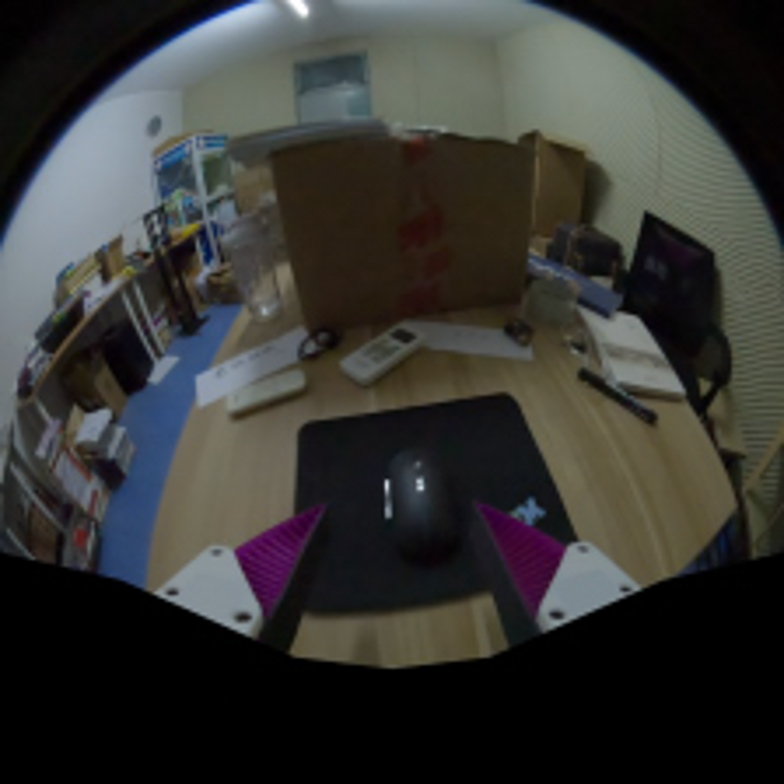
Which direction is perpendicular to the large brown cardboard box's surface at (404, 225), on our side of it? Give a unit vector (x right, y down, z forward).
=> (0.23, 0.68, -0.70)
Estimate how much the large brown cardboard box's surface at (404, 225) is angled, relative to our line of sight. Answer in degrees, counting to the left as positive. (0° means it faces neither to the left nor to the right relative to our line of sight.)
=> -16
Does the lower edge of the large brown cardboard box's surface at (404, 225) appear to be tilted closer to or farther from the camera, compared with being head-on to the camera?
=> farther
